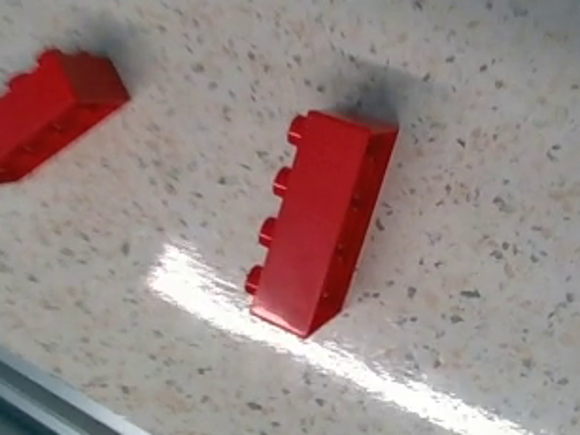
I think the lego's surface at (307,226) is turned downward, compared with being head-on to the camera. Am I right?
Yes.
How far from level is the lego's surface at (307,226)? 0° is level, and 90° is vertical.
2 deg.
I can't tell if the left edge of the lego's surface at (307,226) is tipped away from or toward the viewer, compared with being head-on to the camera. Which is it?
Away.
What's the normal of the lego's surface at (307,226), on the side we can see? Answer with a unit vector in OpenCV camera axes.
[-0.36, 0.15, -0.92]
